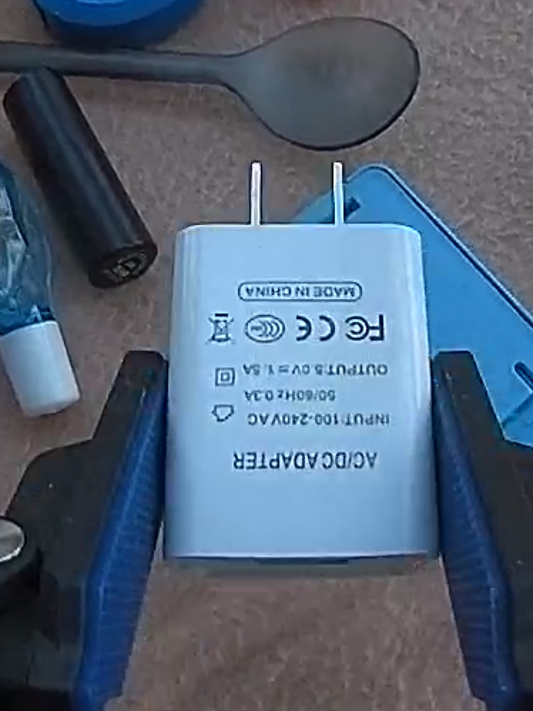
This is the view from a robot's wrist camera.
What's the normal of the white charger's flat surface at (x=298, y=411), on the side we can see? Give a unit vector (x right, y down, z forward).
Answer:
[-0.03, -0.19, -0.98]
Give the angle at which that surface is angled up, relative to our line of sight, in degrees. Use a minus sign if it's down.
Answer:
7
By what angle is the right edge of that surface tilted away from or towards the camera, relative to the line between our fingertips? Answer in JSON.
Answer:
{"direction": "none", "degrees": 0}
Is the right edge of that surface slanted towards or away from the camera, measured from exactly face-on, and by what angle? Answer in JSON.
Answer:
{"direction": "none", "degrees": 0}
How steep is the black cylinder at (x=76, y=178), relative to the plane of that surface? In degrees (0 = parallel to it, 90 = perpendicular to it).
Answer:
1 deg.
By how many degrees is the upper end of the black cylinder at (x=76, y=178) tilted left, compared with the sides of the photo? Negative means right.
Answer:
27
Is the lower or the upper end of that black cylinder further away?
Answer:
The upper end.
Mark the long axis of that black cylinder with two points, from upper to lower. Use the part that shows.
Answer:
(x=25, y=72) and (x=130, y=282)
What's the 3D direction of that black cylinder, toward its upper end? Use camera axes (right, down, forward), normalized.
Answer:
[-0.49, -0.85, 0.20]
